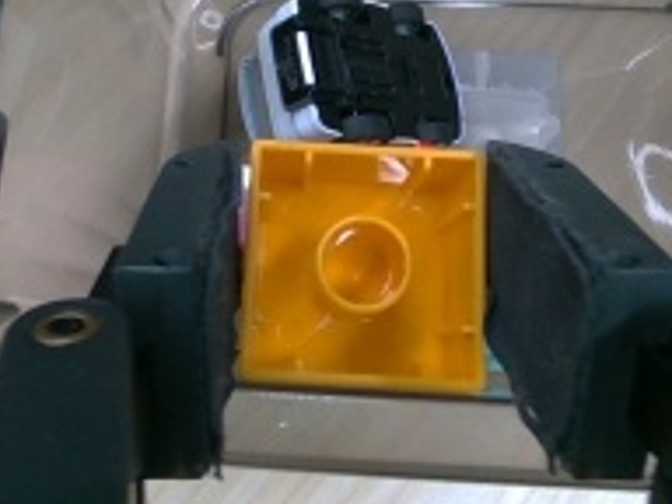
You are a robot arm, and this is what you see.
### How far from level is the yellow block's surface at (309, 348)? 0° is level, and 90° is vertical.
7°

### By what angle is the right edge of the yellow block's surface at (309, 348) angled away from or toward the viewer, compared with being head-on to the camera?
6° away

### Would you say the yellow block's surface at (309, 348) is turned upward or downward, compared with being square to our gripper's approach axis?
up

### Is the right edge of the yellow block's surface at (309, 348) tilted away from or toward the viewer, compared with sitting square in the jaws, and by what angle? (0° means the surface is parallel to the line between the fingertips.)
5° away

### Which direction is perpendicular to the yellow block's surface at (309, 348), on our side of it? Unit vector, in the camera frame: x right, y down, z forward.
[0.14, -0.10, -0.98]

